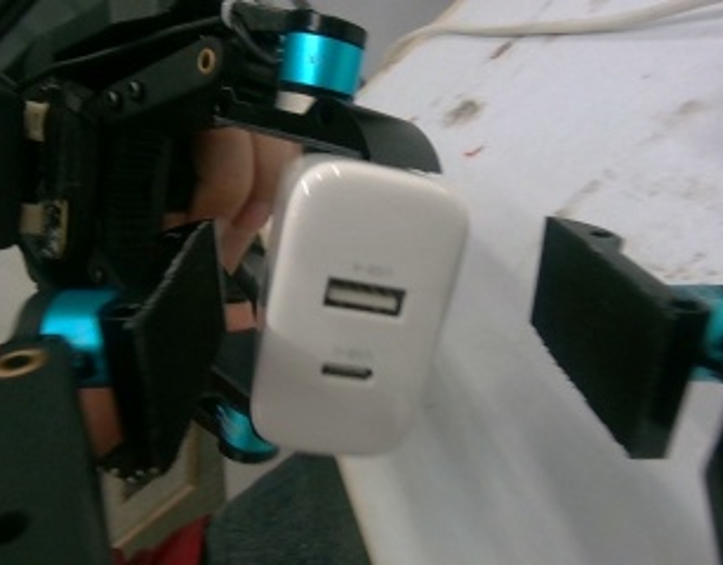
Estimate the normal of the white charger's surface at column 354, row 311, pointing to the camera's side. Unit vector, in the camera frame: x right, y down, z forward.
x=0.08, y=0.30, z=-0.95
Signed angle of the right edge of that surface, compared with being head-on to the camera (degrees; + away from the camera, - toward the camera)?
4
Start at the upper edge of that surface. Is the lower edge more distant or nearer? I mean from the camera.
More distant.
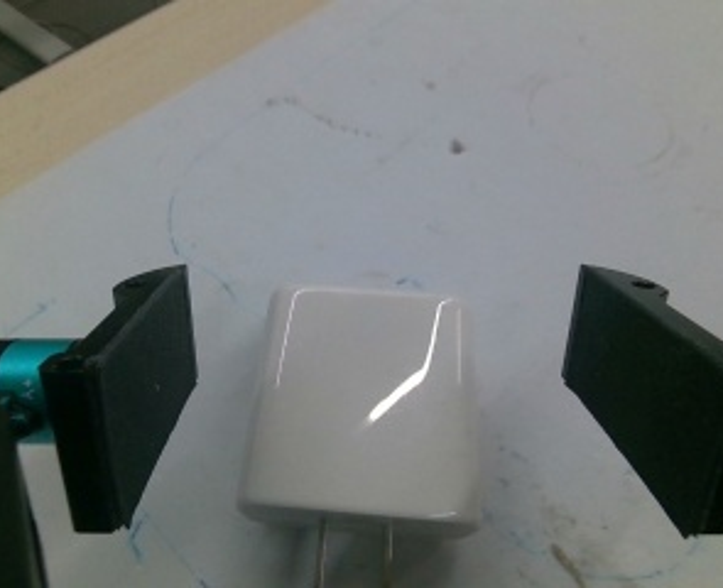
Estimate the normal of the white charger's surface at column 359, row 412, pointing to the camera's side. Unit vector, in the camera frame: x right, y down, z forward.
x=0.01, y=-0.49, z=-0.87
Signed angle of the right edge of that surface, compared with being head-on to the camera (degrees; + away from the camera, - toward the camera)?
1
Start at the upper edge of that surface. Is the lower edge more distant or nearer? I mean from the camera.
Nearer.
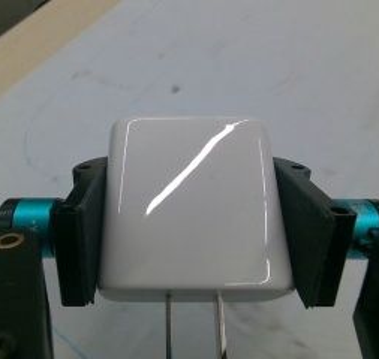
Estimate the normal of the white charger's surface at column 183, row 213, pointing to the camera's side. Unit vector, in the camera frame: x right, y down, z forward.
x=0.04, y=-0.37, z=-0.93
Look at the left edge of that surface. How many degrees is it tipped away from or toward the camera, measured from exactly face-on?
Toward the camera by 1 degree.
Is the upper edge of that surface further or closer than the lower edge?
Further.
